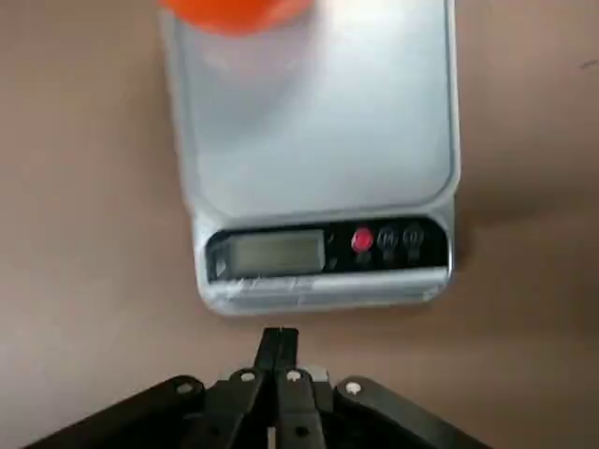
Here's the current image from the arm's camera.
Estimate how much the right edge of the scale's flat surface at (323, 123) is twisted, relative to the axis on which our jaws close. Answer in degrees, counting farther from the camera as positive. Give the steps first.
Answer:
Normal (right, down, forward): [-0.01, 0.12, -0.99]
Line between the fingertips: [1.00, 0.00, -0.02]
Result: 1
